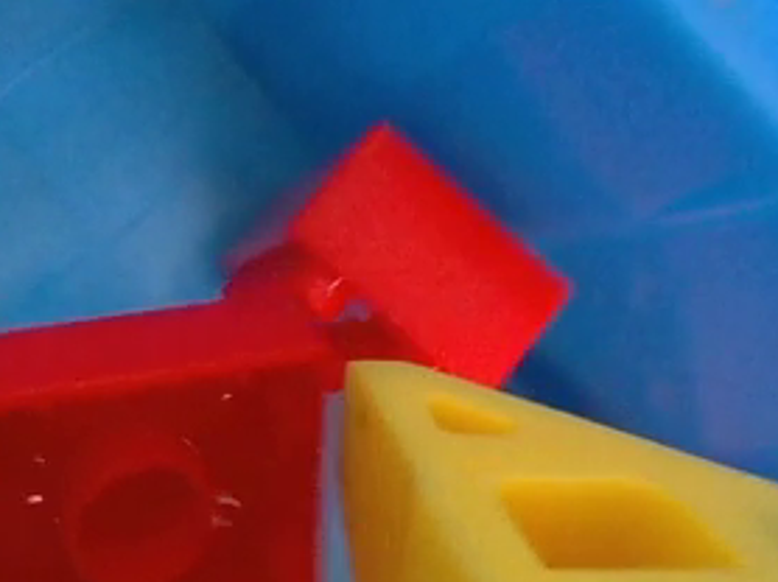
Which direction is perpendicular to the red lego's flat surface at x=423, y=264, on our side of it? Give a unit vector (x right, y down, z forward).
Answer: [0.23, 0.03, -0.97]
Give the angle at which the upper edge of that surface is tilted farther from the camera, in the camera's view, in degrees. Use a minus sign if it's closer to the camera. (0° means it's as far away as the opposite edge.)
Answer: 0
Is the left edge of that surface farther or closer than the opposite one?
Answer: closer
